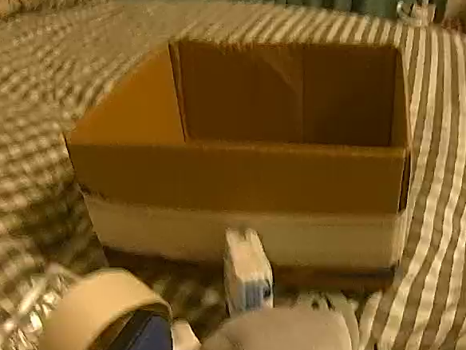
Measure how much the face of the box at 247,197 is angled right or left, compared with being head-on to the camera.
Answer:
left by 14 degrees
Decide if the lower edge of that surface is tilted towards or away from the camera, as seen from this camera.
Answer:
away
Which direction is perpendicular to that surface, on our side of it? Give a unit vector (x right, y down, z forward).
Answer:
[-0.22, 0.56, -0.80]
